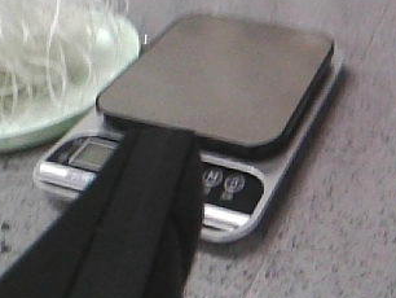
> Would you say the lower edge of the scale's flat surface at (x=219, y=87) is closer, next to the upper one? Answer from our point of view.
yes
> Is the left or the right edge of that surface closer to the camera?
the right edge
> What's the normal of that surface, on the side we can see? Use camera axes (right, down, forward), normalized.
(-0.11, -0.75, -0.65)
